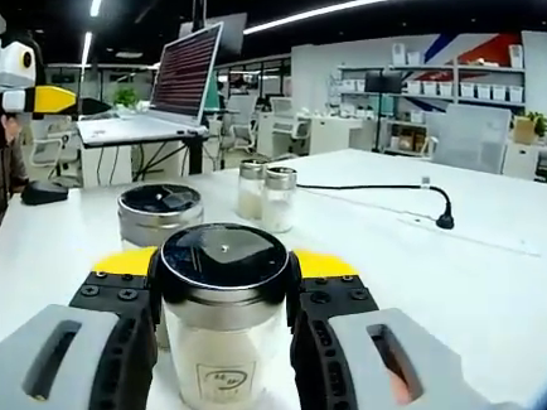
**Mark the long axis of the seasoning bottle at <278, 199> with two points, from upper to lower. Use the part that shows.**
<280, 166> and <275, 232>

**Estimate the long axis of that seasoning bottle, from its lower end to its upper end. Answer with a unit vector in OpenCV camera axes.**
(0.05, -0.93, -0.36)

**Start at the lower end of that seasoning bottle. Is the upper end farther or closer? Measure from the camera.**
closer

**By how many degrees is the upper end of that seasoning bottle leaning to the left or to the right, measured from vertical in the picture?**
right by 4 deg

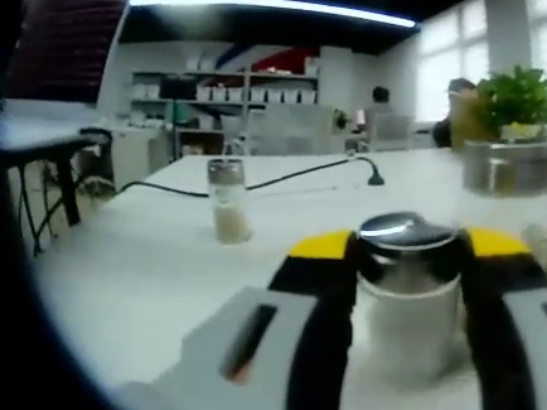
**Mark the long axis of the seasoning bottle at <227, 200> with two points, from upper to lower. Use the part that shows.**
<224, 158> and <233, 242>

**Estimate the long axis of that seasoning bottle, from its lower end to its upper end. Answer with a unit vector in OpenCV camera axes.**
(-0.05, -0.96, -0.28)

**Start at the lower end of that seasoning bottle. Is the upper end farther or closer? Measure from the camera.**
closer

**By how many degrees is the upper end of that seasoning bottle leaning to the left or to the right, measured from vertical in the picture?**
left by 6 deg

